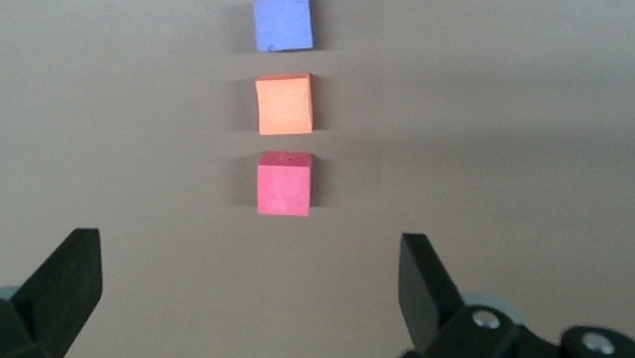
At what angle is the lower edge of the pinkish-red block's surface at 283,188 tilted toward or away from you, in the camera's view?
17 degrees away
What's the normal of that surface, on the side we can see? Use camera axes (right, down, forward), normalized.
(-0.06, 0.27, -0.96)
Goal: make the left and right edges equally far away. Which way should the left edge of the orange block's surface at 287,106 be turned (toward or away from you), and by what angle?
turn it 3 degrees toward me
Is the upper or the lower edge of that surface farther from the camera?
lower
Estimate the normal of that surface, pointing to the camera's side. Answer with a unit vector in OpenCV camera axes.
(0.00, 0.29, -0.96)
